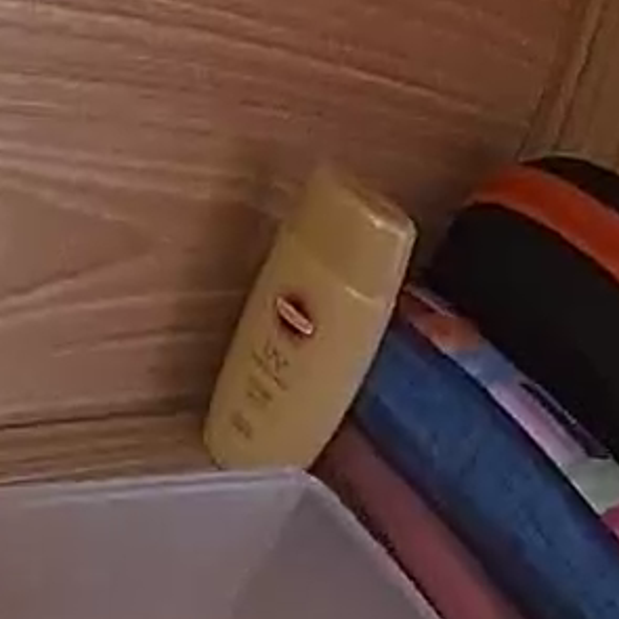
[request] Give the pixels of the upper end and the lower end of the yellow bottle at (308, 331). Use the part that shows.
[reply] (368, 184) and (242, 477)
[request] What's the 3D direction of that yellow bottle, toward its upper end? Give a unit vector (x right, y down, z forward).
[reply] (0.41, -0.86, -0.31)
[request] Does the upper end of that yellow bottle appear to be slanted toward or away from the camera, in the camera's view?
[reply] toward the camera
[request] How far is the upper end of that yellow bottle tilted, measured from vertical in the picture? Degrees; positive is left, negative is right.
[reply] -23
